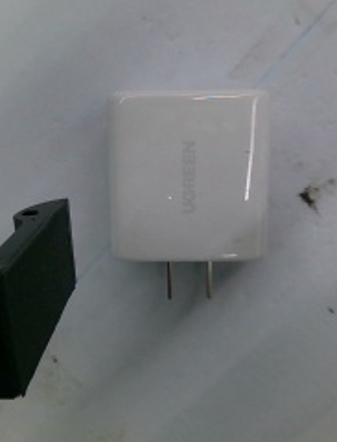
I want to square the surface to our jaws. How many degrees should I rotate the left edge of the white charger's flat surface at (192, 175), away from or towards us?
turn it 2° towards us
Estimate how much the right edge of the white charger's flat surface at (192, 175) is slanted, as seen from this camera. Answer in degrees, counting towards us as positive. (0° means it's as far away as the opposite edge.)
0
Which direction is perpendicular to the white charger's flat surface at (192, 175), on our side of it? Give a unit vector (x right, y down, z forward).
[-0.05, 0.13, -0.99]
